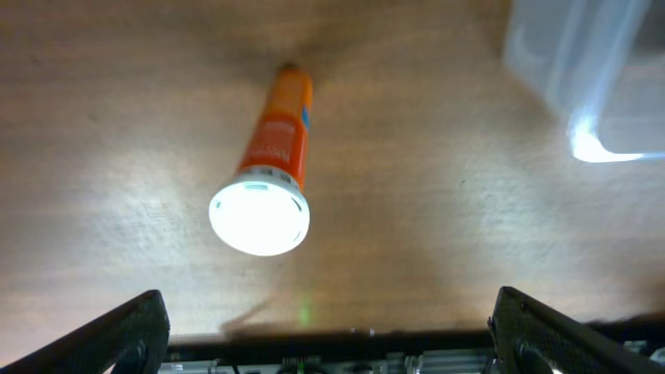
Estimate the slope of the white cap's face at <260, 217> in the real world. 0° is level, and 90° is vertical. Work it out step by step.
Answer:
Normal (right, down, forward): x=0.06, y=0.54, z=-0.84
Up: x=0.01, y=0.58, z=-0.82
Result: 4 degrees.
